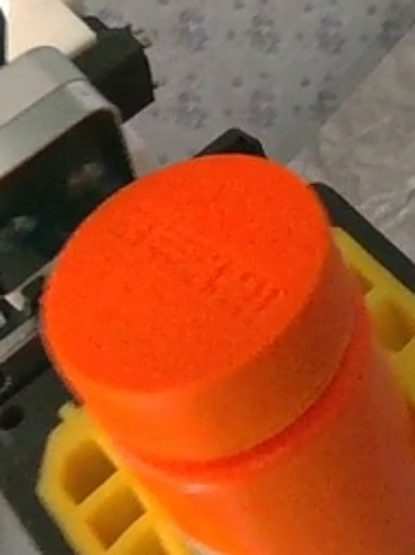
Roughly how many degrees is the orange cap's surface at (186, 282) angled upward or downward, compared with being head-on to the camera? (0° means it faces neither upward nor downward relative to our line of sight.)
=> 35 degrees up
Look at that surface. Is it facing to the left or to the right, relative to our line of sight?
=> Left
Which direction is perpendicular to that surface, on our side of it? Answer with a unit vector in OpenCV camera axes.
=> x=-0.29, y=-0.55, z=-0.78
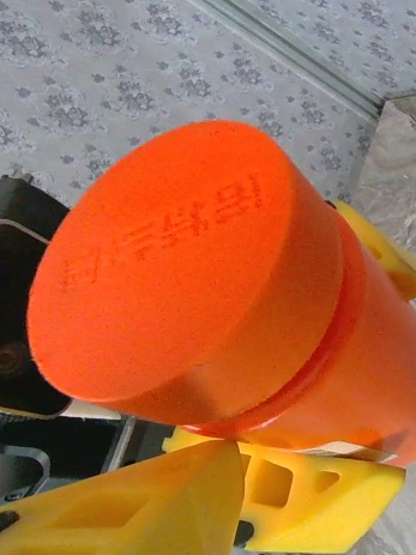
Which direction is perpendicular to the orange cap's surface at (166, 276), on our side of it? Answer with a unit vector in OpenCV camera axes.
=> x=-0.60, y=-0.40, z=-0.69
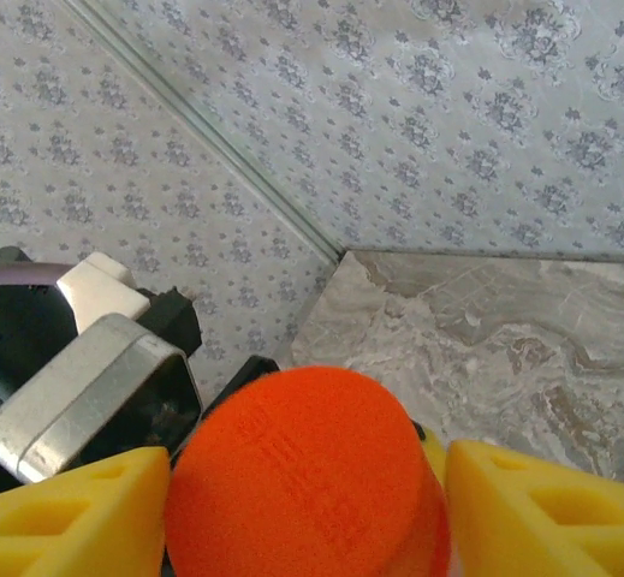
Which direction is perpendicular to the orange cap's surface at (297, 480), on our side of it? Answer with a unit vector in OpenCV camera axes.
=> x=-0.20, y=-0.60, z=-0.78
